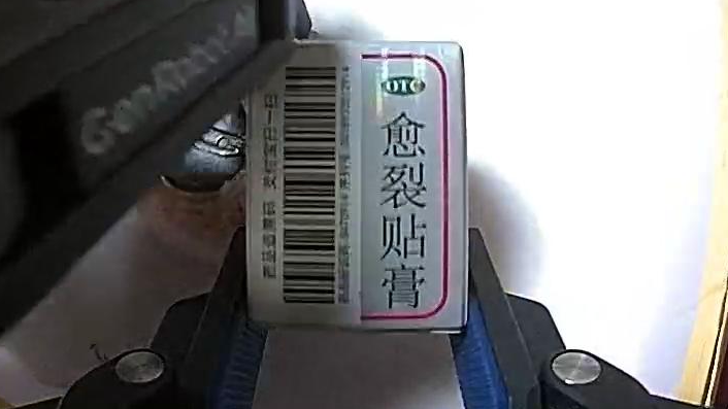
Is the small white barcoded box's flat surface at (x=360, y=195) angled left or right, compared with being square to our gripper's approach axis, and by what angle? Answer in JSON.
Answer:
{"direction": "left", "degrees": 4}
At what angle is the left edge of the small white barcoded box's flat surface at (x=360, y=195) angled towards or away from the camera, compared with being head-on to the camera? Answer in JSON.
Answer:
{"direction": "away", "degrees": 3}
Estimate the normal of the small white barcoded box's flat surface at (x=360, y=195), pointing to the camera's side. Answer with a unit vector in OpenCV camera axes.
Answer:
(-0.04, 0.02, -1.00)
